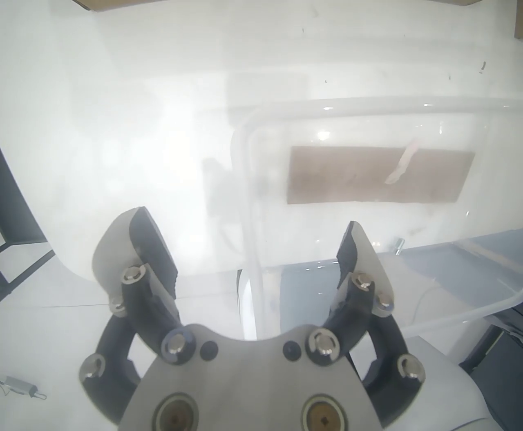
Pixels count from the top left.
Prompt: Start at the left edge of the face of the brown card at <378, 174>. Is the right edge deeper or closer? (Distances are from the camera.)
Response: Deeper.

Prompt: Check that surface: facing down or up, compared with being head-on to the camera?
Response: Down.

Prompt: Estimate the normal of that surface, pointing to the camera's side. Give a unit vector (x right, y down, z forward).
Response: (0.11, 0.41, -0.91)

